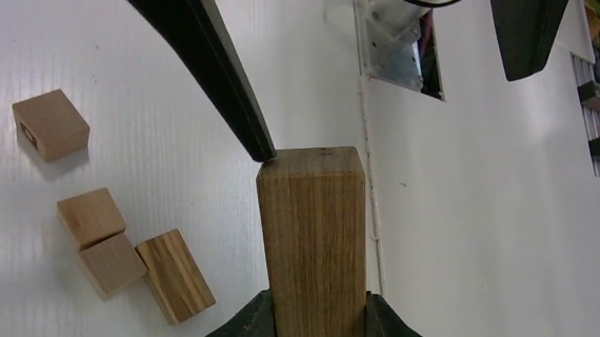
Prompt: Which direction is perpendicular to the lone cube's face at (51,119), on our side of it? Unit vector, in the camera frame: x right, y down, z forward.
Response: (0.45, -0.28, -0.84)

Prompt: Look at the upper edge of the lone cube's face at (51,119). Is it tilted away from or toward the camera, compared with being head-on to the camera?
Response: away from the camera

